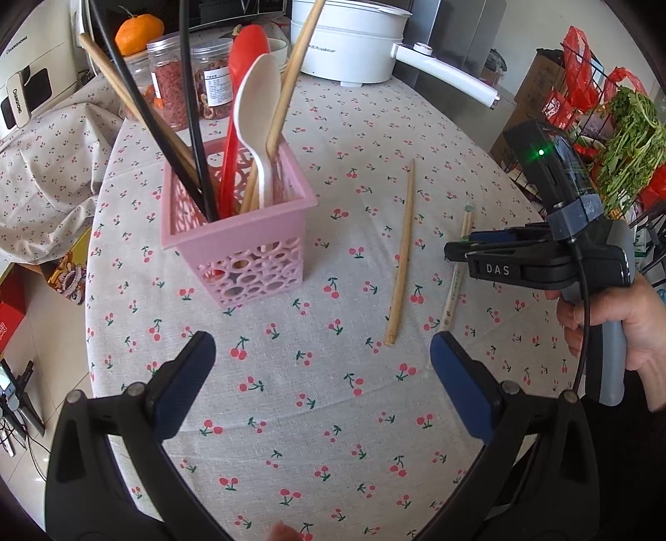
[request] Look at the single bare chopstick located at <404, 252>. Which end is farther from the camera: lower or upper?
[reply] upper
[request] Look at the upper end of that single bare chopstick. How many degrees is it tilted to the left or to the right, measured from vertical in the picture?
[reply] 7° right
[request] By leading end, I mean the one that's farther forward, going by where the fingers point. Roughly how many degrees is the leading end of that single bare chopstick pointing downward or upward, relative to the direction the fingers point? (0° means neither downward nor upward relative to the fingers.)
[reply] 43° up
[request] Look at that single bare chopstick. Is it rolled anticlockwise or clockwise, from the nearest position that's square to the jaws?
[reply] clockwise
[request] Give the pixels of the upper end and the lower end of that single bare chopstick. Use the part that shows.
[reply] <412, 158> and <389, 345>
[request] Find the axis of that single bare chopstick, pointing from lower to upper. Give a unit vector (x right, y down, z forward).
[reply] (0.26, -0.83, 0.49)
